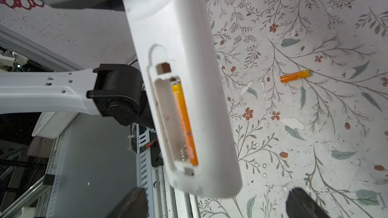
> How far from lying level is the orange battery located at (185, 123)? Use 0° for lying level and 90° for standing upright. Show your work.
Ends: lower (194, 165); upper (176, 83)
Axis, upper to lower (right, down, forward): x=0.21, y=0.95, z=0.23
Up: x=-0.63, y=-0.36, z=-0.69
Result: 40 degrees
